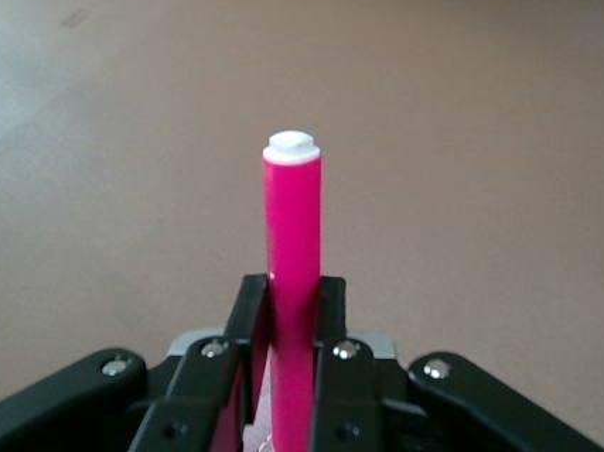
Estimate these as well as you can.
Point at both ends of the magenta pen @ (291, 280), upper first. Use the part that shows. (291, 132) and (293, 451)
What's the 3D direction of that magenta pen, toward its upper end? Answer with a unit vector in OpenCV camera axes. x=-0.01, y=-0.92, z=-0.40
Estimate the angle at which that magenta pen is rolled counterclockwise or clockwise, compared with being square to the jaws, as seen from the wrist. 1° CW.
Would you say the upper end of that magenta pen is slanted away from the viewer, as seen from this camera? No.
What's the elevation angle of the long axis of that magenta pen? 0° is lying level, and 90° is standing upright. 54°.
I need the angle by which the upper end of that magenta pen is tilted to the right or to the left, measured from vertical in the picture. 0°.
